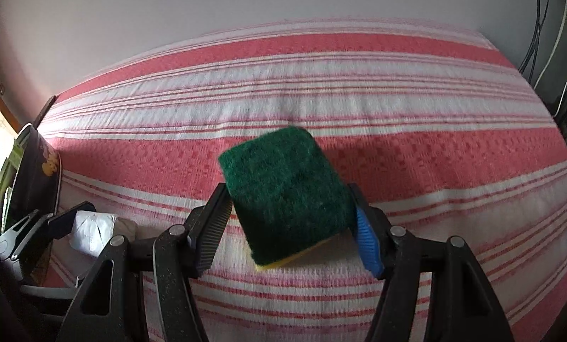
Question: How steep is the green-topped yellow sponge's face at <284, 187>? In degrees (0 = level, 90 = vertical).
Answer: 3°

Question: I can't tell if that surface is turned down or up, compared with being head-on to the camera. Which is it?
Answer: up

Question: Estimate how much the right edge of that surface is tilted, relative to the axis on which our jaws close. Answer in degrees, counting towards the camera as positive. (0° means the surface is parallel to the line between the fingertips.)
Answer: 5

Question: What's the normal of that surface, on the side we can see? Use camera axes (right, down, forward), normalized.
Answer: (-0.10, -0.51, -0.86)

